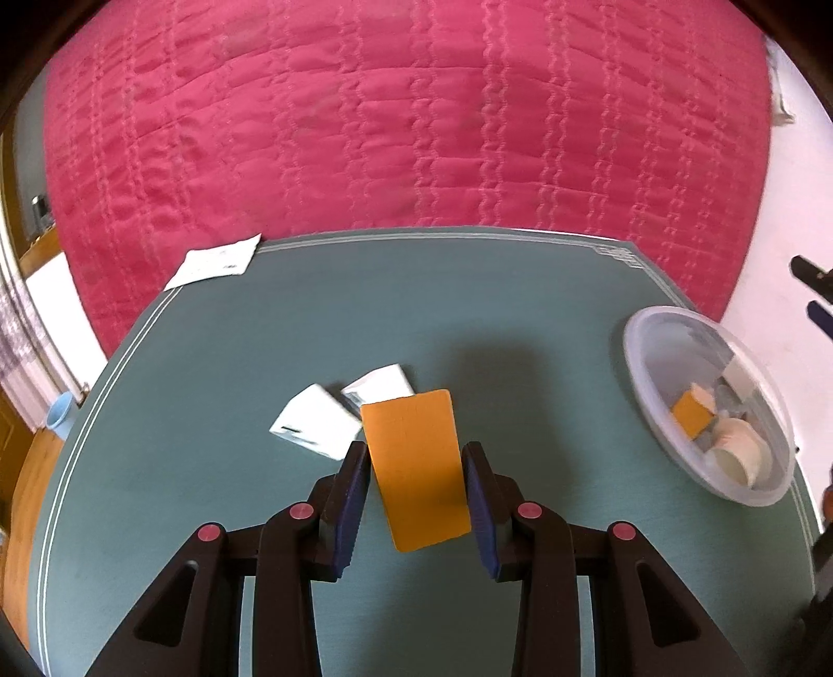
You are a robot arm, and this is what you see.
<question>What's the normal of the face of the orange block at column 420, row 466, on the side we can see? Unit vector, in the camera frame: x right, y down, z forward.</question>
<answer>x=0.19, y=-0.04, z=-0.98</answer>
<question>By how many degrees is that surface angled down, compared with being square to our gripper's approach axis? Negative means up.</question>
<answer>-13</answer>
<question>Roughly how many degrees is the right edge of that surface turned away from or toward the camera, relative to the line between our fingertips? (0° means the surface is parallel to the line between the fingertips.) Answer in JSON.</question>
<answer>{"direction": "away", "degrees": 11}</answer>
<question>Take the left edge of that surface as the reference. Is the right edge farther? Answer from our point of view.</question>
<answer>Yep.</answer>
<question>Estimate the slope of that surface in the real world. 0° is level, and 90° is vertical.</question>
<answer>48°.</answer>
